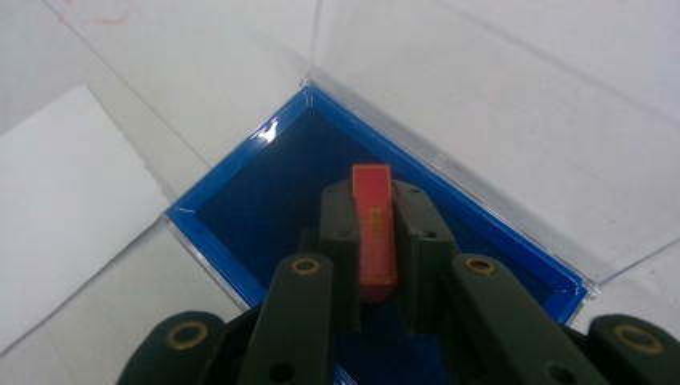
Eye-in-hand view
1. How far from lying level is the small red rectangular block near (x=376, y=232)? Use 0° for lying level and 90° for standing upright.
1°
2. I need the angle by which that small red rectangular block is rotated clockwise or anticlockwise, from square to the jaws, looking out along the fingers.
anticlockwise by 1°
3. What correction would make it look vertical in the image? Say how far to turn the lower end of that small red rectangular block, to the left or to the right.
turn it left by 3°
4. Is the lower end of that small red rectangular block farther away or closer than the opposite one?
closer
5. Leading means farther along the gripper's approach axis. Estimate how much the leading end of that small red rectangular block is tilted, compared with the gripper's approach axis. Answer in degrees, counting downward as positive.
-48
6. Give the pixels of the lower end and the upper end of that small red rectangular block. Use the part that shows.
(x=380, y=302) and (x=372, y=165)
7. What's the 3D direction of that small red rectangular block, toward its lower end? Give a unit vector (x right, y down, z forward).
(0.02, 0.91, -0.41)
